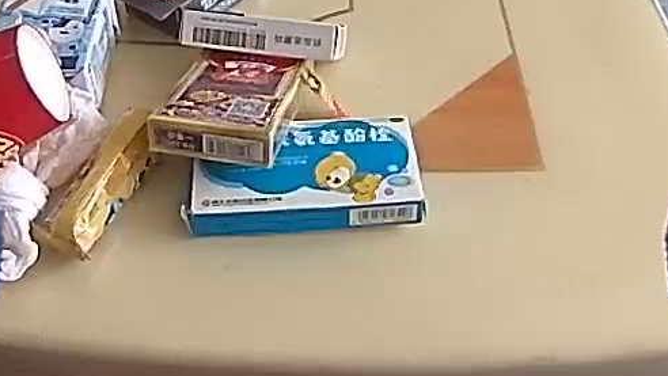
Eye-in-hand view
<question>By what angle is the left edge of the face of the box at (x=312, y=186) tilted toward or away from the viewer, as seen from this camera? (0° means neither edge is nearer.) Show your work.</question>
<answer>Normal (right, down, forward): x=-0.01, y=-0.63, z=-0.78
Result: 2° away.</answer>
